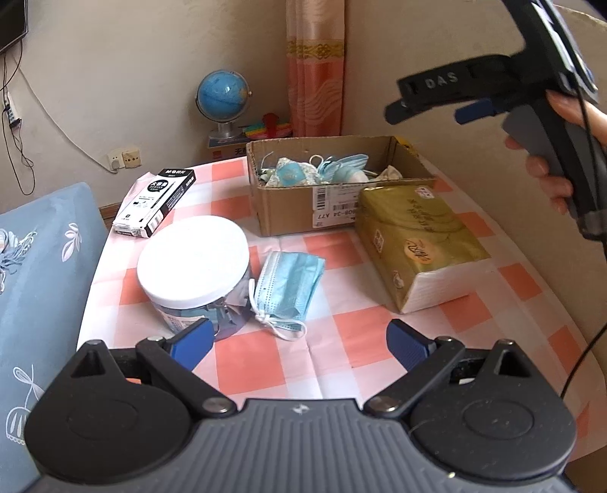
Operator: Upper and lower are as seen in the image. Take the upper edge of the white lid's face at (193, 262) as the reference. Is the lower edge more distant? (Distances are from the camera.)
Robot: no
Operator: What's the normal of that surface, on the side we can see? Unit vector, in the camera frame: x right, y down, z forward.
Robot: [0.03, -0.72, -0.70]
